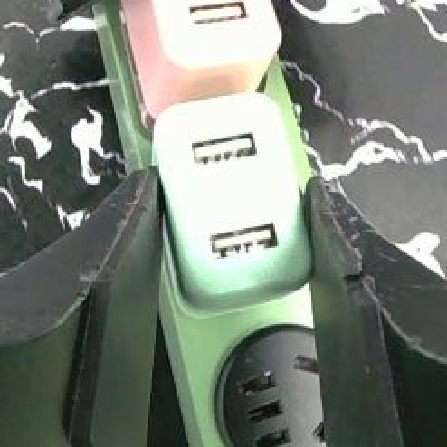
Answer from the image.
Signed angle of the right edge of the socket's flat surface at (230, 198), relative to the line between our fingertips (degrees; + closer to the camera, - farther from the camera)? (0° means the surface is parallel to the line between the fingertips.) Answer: -5
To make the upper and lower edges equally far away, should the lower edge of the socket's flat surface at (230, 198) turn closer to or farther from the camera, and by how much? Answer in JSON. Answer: {"turn": "farther", "degrees": 11}
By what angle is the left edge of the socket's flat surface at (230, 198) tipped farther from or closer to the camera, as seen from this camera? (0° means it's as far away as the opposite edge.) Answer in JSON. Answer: {"direction": "closer", "degrees": 5}
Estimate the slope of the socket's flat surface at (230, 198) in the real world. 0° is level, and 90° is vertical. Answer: 3 degrees
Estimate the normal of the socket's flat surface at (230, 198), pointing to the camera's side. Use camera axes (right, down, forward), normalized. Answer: [0.07, -0.16, -0.99]
